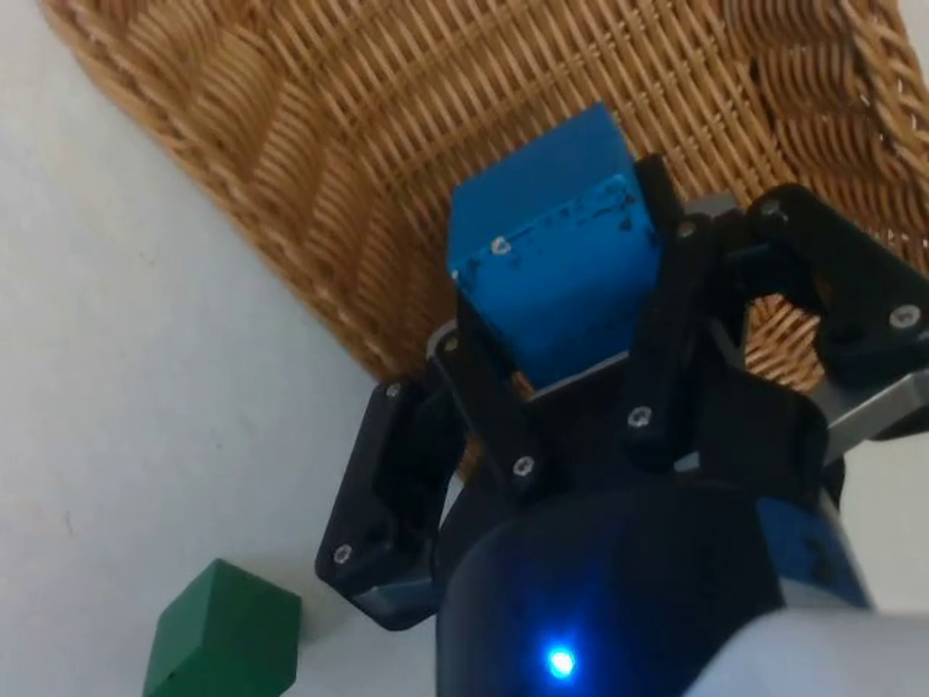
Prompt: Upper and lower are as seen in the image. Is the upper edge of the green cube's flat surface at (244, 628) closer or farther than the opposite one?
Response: Farther.

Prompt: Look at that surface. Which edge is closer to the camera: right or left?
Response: The left edge.

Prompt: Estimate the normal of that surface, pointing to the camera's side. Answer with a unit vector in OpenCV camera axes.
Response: (0.69, -0.64, -0.35)

